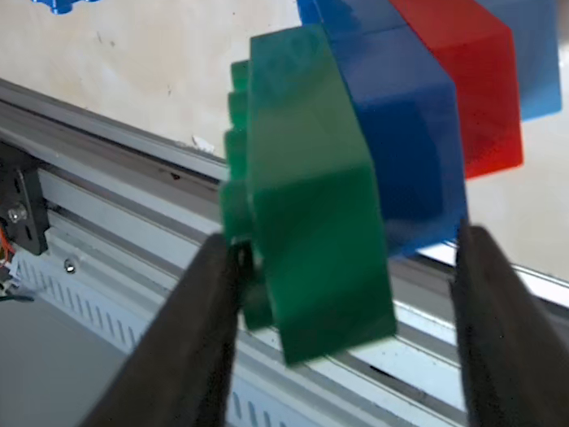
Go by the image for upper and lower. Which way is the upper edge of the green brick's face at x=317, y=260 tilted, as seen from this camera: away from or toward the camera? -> toward
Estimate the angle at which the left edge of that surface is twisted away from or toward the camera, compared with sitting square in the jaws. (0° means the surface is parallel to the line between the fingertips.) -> toward by 10 degrees
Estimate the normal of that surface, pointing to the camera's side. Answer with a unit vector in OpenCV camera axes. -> (0.07, 0.45, -0.89)
